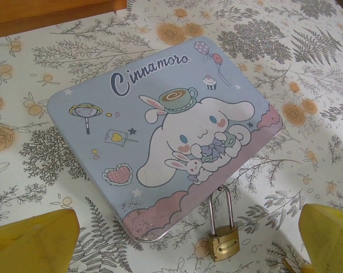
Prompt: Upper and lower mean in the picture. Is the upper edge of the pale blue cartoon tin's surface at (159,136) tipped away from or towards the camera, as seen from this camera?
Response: Away from the camera

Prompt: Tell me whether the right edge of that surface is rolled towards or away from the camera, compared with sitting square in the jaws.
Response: Away from the camera

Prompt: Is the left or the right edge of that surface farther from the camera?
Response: The right edge

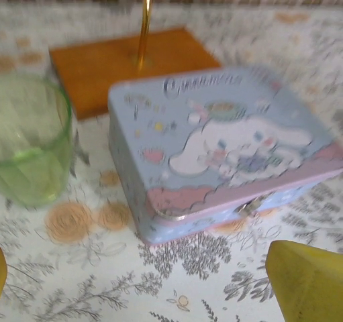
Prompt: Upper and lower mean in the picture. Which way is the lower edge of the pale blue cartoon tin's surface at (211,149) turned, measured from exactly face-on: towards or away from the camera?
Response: Towards the camera

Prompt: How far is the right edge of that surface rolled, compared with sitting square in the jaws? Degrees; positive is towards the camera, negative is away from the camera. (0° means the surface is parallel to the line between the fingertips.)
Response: -6

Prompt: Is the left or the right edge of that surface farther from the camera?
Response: The right edge

